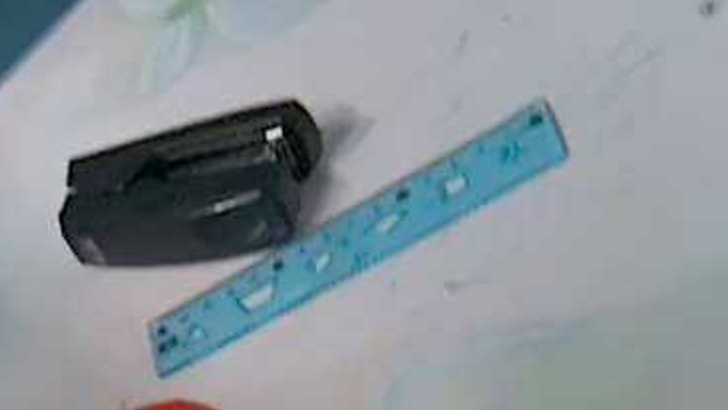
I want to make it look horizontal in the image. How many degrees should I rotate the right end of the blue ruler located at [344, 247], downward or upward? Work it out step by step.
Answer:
Ends: right [561, 129]; left [150, 353]
Result: Turn it 29 degrees downward.
